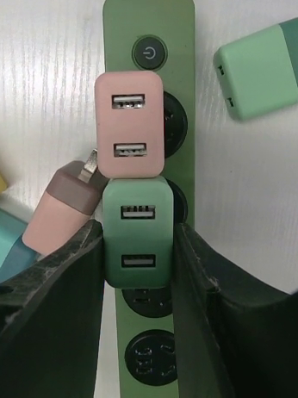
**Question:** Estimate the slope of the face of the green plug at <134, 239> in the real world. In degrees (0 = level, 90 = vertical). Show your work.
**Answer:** Normal (right, down, forward): [0.02, 0.16, -0.99]
Up: [0.01, 0.21, -0.98]
Result: 3°

